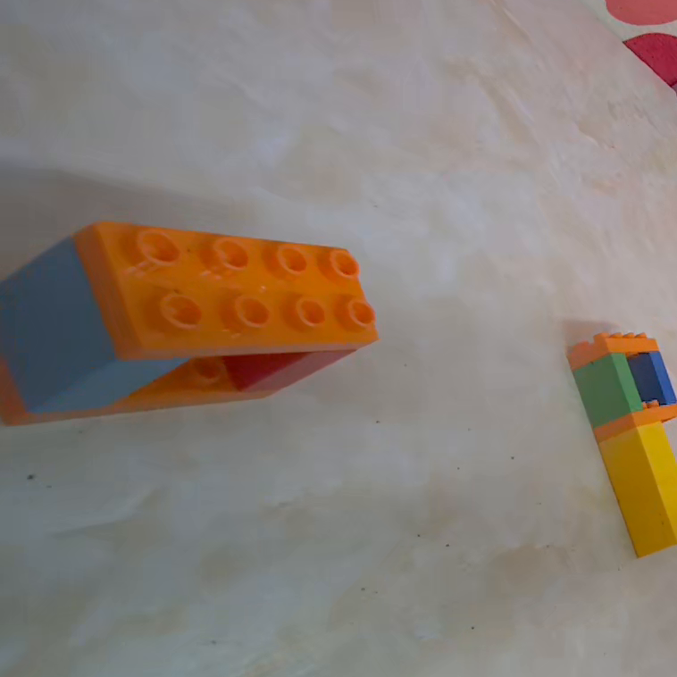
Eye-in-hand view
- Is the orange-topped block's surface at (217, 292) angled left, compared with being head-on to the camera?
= no
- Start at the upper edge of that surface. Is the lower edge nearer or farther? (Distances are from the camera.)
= nearer
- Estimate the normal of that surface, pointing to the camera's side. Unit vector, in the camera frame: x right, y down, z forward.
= [0.57, -0.35, -0.74]
